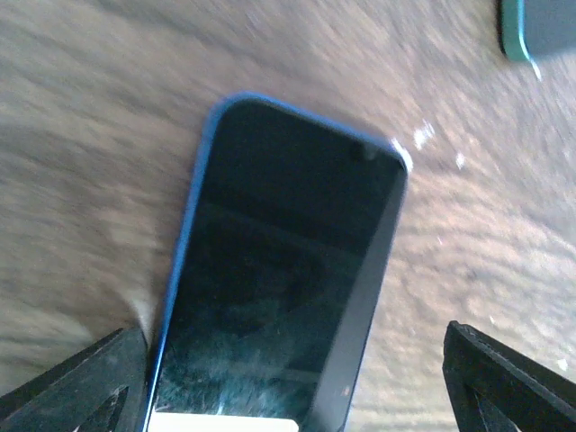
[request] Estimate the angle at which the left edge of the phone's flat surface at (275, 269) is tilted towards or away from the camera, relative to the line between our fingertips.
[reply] 25° towards
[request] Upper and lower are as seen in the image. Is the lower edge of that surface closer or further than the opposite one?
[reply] further
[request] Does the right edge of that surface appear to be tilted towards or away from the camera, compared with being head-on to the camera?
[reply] away
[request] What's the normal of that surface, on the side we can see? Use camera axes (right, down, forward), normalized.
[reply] (0.41, 0.17, -0.90)
